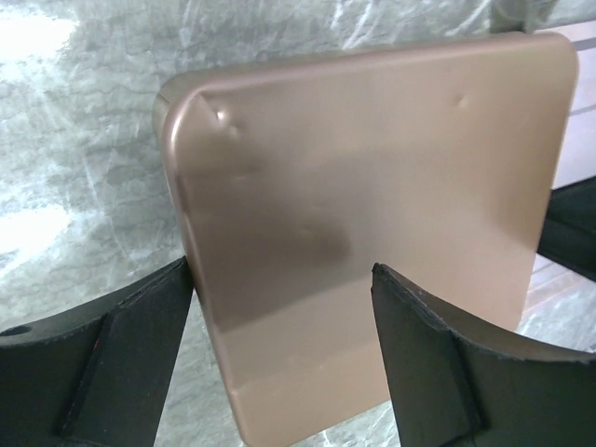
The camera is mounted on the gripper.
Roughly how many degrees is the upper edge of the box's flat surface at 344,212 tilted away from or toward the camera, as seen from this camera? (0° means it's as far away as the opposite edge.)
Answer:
24 degrees toward
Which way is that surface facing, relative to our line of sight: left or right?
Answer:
Right
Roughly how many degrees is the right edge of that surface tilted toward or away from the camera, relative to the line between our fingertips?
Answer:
23 degrees away
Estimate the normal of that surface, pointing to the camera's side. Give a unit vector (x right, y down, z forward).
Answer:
x=0.38, y=0.38, z=-0.84
